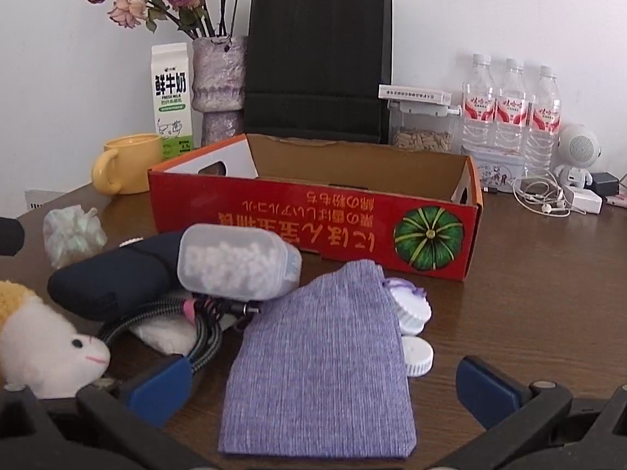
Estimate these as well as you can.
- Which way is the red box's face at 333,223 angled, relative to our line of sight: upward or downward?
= Down.
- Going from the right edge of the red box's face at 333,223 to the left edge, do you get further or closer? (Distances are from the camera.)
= Further.
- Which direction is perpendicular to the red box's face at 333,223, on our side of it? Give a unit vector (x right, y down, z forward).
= x=-0.31, y=0.41, z=-0.85
